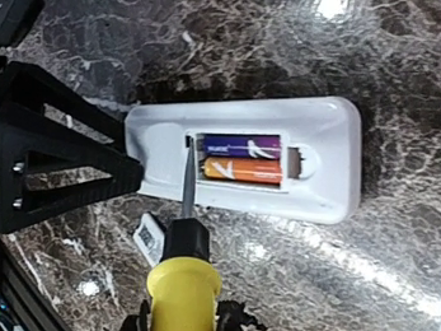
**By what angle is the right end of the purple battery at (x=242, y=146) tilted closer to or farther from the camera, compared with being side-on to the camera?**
35° closer

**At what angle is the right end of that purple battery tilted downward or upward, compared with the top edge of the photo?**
2° down

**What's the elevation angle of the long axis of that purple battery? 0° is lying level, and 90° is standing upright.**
1°

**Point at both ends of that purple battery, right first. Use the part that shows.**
(x=280, y=147) and (x=203, y=144)

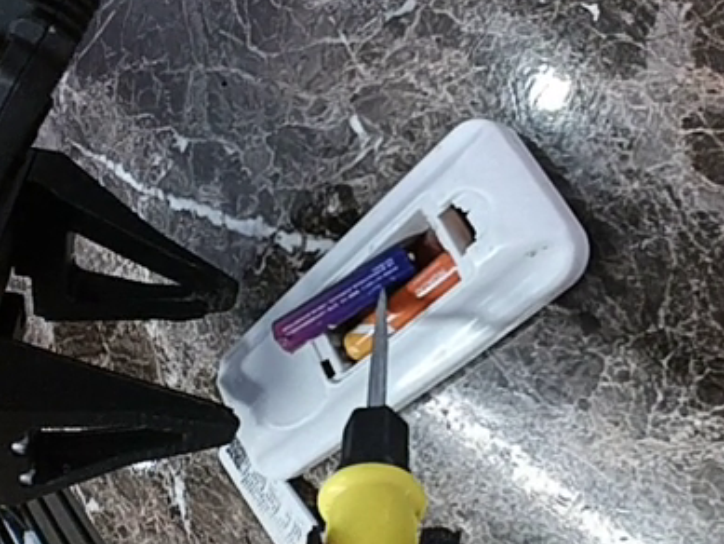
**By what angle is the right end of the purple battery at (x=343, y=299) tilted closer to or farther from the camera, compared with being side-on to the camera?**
21° closer

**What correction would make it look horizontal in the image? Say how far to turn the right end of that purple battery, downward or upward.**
turn it 33° down

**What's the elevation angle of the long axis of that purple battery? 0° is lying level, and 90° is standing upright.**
15°

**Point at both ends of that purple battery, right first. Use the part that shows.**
(x=410, y=256) and (x=277, y=341)

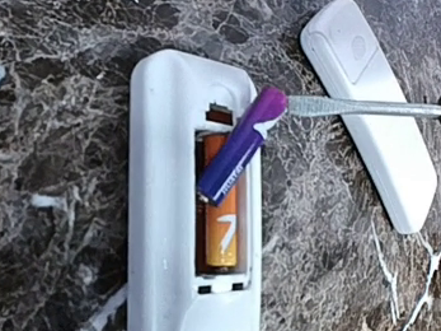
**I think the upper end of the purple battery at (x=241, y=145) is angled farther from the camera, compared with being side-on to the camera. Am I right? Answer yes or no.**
yes

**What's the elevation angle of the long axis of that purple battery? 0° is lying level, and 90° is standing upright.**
18°

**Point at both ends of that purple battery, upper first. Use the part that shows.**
(x=278, y=89) and (x=203, y=199)

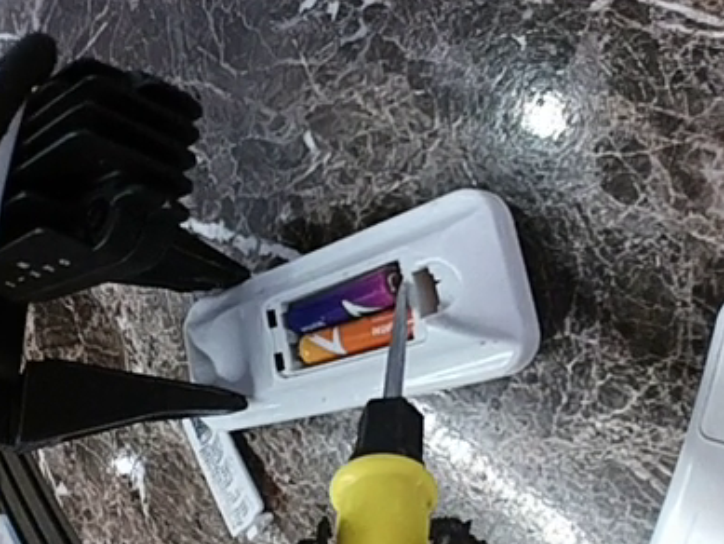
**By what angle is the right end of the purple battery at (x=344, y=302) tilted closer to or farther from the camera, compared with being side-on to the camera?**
37° closer

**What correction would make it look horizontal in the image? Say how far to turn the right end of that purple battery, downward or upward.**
turn it 20° down

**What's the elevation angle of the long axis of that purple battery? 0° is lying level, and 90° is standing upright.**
1°

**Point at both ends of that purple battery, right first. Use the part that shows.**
(x=403, y=281) and (x=286, y=323)

